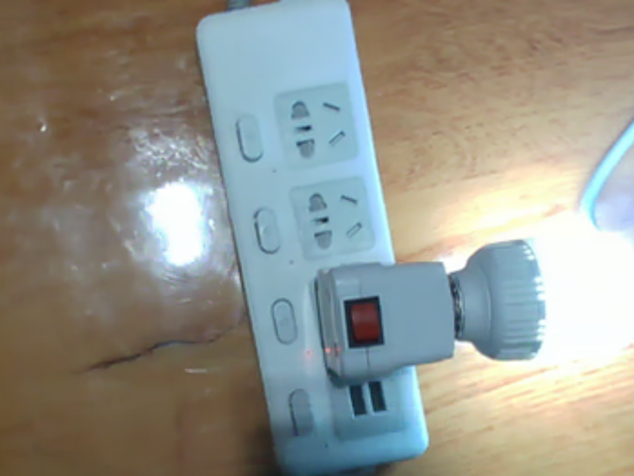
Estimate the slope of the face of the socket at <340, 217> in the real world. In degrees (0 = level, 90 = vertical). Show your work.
Normal (right, down, forward): [0.12, -0.04, -0.99]
Up: [0.13, -0.08, -0.99]
Result: 2°
